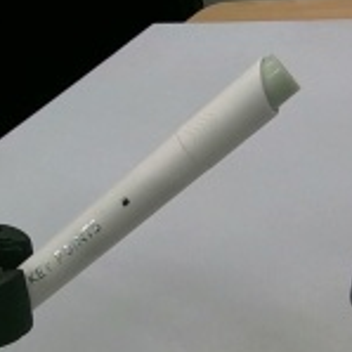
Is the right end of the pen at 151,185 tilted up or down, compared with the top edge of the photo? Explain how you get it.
Ends: right 288,71; left 18,294
Result: Up.
